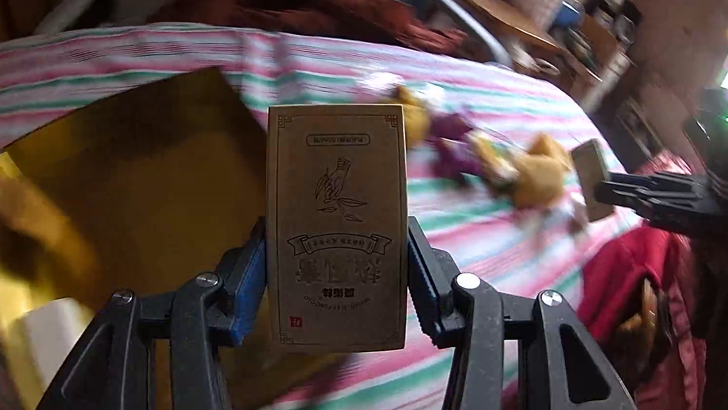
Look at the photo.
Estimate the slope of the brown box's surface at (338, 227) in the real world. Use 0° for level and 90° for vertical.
32 deg

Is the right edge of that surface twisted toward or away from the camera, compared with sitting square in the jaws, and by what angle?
4 deg toward the camera

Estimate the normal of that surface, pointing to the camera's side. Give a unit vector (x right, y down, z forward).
x=0.04, y=-0.07, z=-1.00

